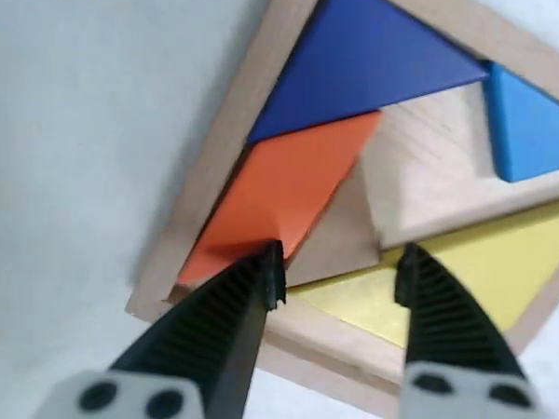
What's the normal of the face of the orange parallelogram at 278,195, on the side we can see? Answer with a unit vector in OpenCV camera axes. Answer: (0.03, 0.41, -0.91)
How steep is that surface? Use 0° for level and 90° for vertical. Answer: 8 deg
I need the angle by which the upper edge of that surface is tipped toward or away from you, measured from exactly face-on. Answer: Toward me by 22 deg
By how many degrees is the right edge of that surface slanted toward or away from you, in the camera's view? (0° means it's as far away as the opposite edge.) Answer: Away from me by 2 deg
